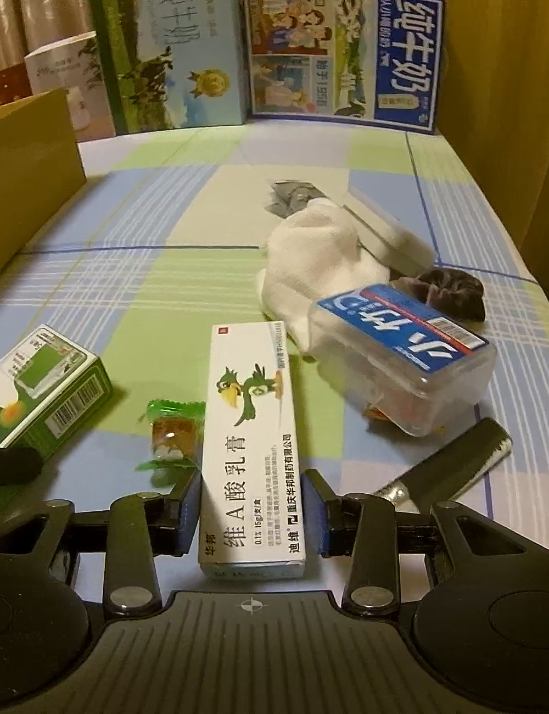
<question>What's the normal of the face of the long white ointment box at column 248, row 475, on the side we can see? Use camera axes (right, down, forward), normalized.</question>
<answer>[-0.03, -0.67, -0.75]</answer>
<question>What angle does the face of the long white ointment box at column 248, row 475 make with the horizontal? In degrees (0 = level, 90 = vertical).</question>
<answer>0 deg</answer>
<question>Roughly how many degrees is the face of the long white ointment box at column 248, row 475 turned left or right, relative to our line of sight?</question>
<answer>left by 5 deg</answer>
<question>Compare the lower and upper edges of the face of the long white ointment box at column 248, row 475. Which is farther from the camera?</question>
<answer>upper</answer>
